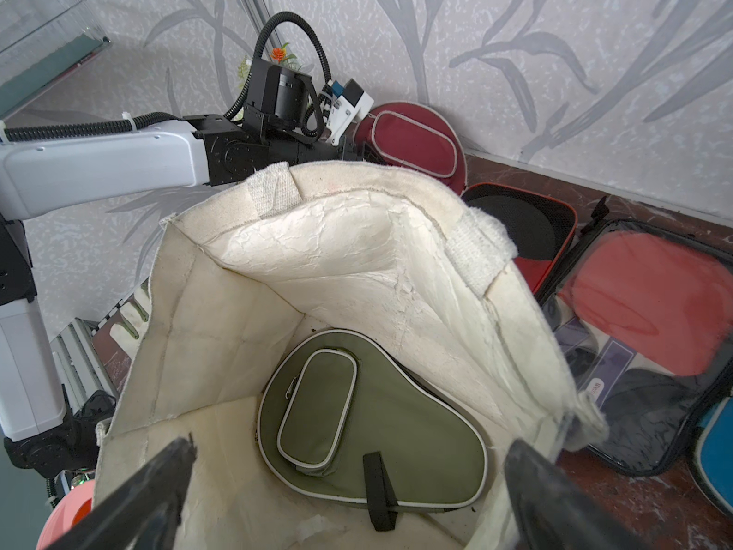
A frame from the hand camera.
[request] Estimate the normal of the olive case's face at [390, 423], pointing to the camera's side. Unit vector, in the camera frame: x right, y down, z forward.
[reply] x=-0.17, y=-0.54, z=-0.83
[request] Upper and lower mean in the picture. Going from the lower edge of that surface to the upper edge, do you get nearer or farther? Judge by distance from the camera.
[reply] farther
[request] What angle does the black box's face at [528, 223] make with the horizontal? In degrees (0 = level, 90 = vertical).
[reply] 2°
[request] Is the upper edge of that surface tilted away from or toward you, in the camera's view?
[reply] away from me
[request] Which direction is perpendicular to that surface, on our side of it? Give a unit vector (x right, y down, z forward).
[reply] x=-0.21, y=-0.47, z=-0.85
